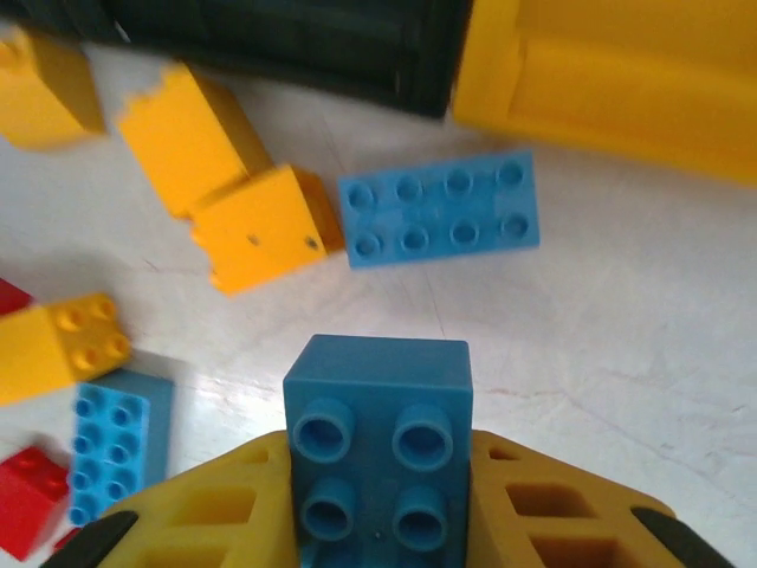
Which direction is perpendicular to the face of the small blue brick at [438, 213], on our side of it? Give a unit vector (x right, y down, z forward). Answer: (-0.13, 0.14, -0.98)
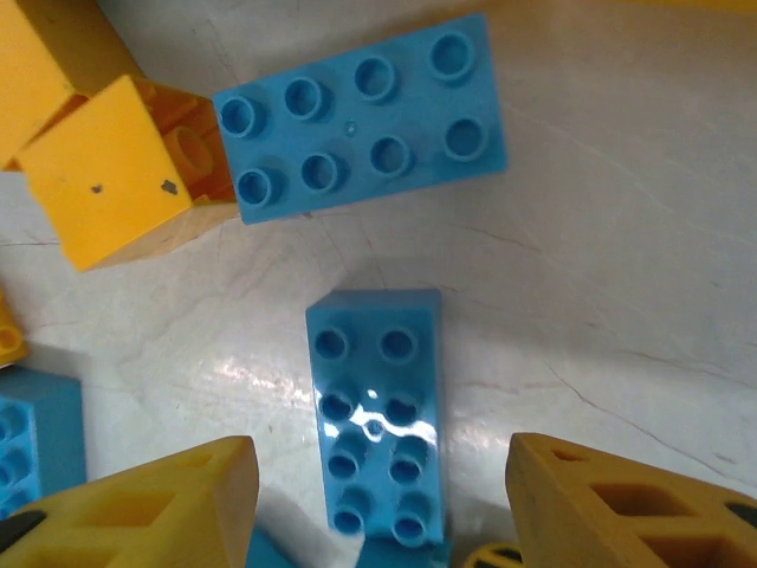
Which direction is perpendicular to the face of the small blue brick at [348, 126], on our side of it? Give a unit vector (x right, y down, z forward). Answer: (-0.22, 0.21, -0.95)
